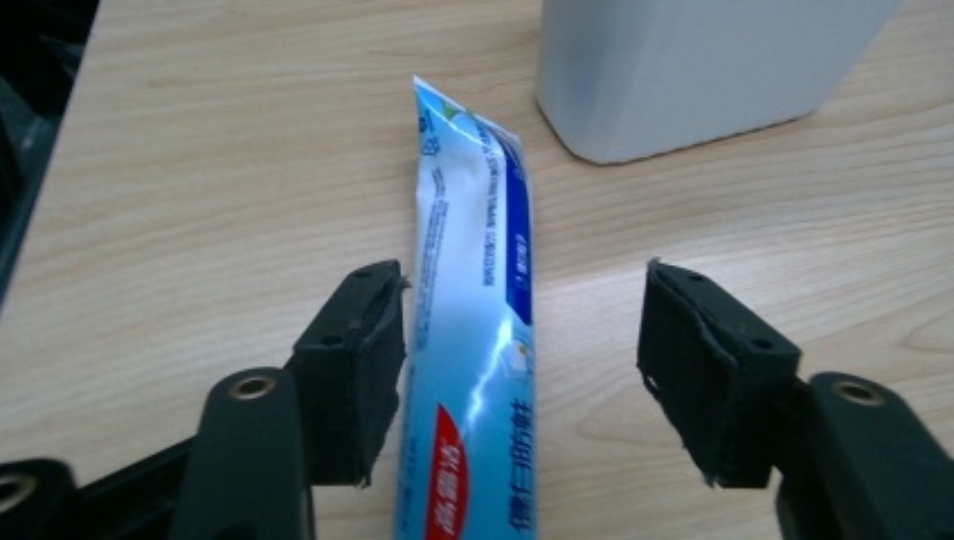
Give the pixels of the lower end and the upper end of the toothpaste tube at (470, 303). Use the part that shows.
(469, 539) and (472, 80)
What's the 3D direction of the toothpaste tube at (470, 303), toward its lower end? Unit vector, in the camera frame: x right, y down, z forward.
x=0.00, y=0.82, z=-0.57
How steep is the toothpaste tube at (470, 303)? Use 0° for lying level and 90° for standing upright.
2 deg
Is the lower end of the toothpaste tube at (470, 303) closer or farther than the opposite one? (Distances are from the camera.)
Closer
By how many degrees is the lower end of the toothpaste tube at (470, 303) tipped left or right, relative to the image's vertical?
0 deg
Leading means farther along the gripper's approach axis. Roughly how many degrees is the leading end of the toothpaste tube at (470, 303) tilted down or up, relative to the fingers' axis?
Up by 38 deg
